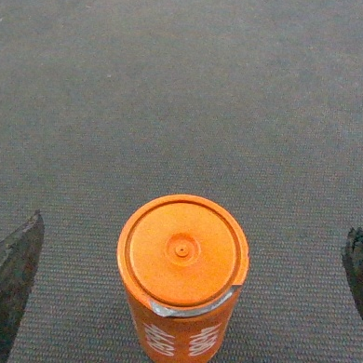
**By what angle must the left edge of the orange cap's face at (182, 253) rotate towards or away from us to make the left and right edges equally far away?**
Turn it 1° away from us.

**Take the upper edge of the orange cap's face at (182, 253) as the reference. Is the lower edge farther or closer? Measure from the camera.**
Closer.

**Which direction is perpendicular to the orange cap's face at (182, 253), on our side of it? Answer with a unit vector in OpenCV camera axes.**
[0.01, -0.63, -0.77]

